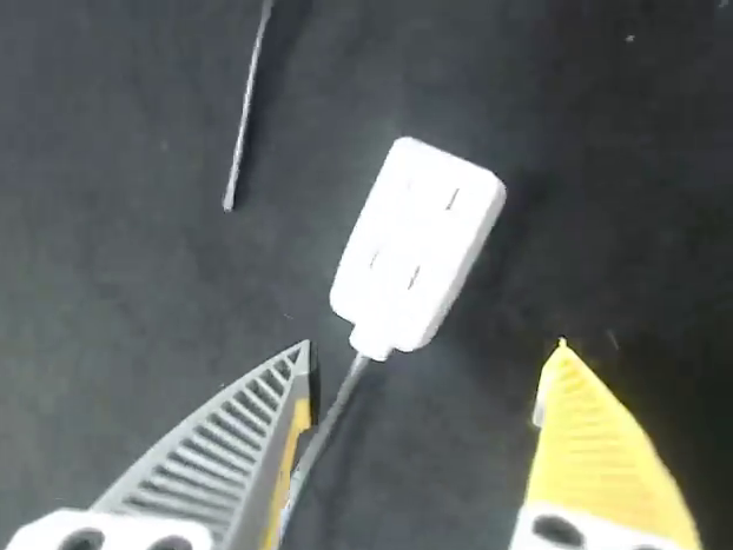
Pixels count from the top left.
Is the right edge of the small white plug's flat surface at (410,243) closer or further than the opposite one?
Closer

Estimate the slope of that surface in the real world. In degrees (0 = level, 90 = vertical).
0 deg

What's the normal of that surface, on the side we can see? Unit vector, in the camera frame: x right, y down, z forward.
(-0.36, -0.03, -0.93)

